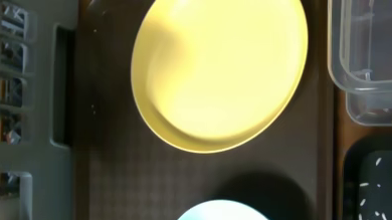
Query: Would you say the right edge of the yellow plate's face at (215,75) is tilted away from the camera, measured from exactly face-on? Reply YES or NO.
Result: NO
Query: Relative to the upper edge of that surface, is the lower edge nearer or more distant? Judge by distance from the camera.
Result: Nearer
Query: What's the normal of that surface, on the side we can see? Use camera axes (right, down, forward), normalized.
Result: x=-0.47, y=-0.19, z=-0.86
